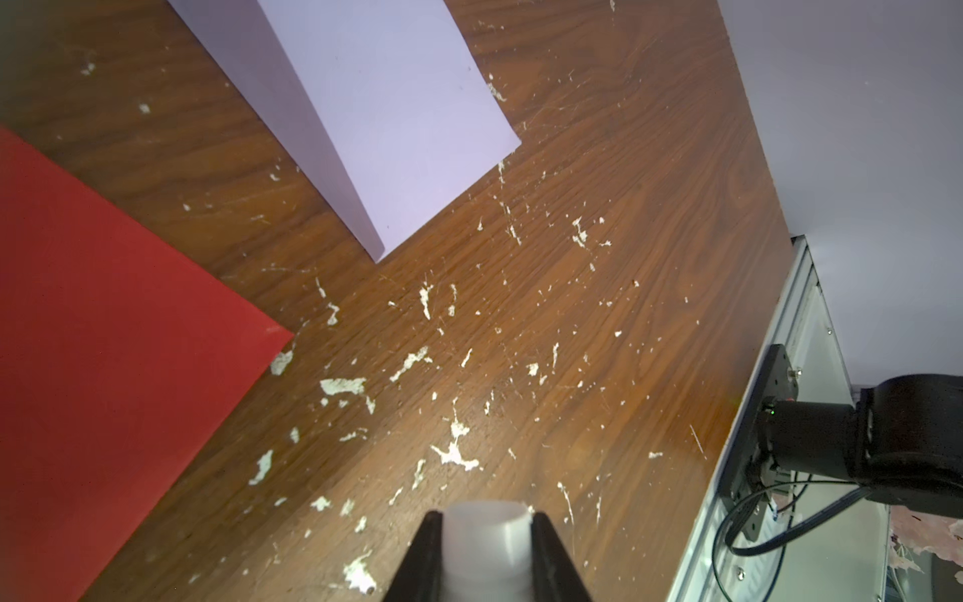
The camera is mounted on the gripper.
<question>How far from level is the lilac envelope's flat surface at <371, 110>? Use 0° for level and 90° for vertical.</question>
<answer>0°</answer>
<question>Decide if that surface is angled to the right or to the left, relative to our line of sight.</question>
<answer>right</answer>
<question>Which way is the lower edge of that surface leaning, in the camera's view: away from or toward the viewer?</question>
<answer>toward</answer>
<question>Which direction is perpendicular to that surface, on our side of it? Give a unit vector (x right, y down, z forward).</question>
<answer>(0.55, -0.13, -0.83)</answer>
